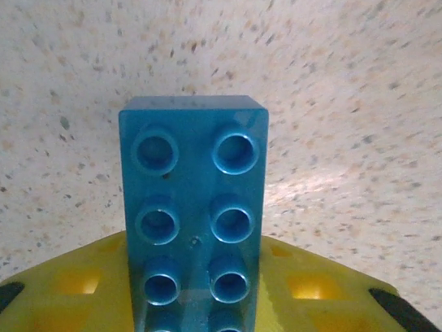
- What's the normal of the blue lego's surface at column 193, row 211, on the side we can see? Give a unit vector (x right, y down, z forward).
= x=0.11, y=0.37, z=-0.92
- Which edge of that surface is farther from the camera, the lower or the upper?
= lower
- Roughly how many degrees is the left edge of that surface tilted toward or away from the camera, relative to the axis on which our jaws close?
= 2 degrees toward
